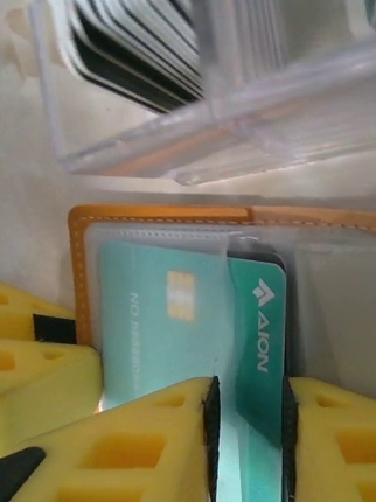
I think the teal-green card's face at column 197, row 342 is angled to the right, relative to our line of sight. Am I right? nope
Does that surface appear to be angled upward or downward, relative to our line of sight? down
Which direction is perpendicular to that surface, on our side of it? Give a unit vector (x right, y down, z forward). (-0.66, 0.12, -0.74)
